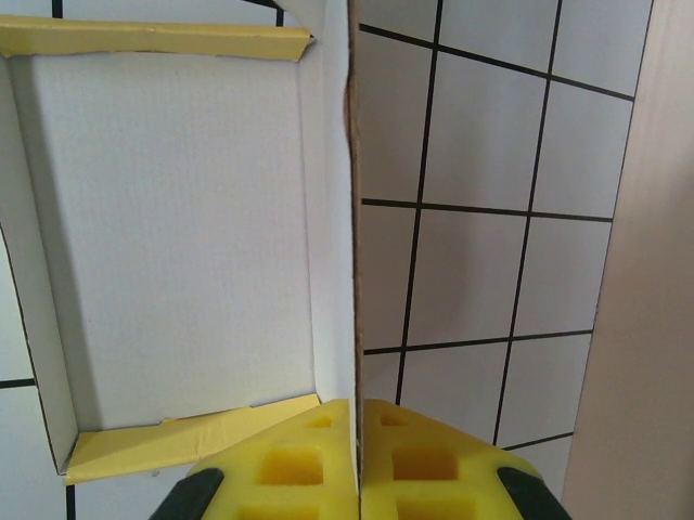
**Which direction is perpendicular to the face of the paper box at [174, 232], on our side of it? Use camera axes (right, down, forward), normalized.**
[0.41, 0.17, -0.90]

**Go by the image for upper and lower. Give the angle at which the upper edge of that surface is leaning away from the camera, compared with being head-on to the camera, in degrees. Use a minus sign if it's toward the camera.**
-7

